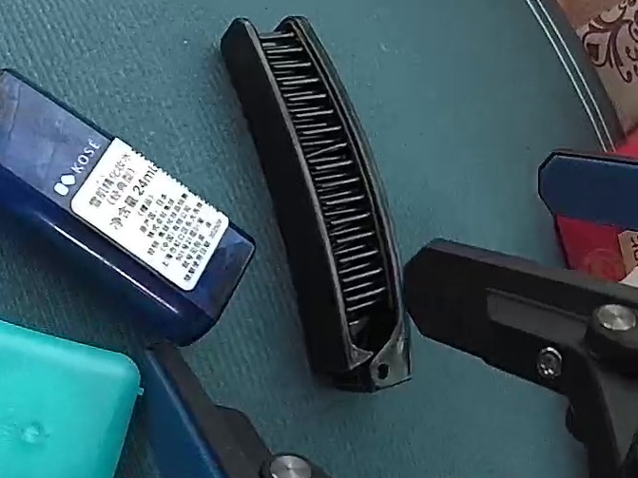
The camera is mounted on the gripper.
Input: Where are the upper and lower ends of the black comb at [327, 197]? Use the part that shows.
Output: [261, 9] and [368, 391]
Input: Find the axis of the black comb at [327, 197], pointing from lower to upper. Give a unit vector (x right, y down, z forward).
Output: (-0.26, -0.96, 0.10)
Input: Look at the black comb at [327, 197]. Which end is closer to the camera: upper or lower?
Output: lower
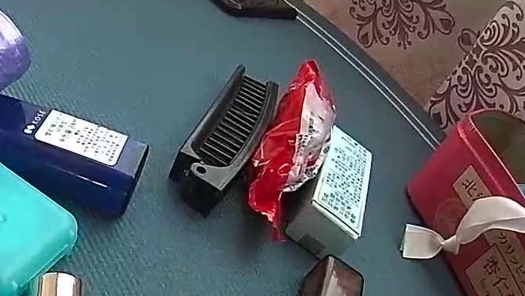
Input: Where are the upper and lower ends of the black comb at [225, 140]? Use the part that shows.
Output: [264, 77] and [185, 202]
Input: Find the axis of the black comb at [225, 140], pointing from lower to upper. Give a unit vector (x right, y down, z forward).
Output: (0.27, -0.50, 0.82)
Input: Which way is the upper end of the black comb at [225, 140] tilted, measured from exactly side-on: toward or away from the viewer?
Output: away
